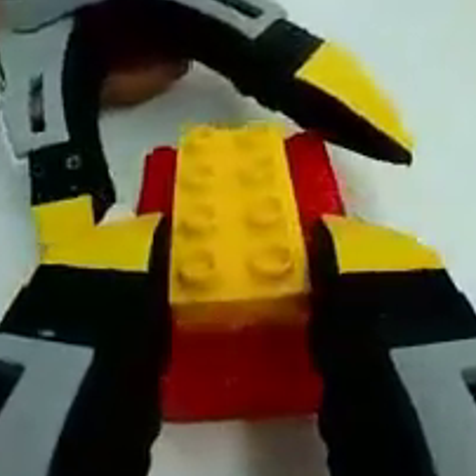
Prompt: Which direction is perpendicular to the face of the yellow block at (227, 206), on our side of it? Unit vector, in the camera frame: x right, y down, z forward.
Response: [-0.09, -0.67, -0.73]

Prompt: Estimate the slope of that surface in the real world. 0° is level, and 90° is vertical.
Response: 3 degrees

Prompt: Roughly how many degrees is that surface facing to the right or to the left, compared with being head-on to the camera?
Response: to the left by 9 degrees

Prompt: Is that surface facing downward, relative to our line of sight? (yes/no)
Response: no

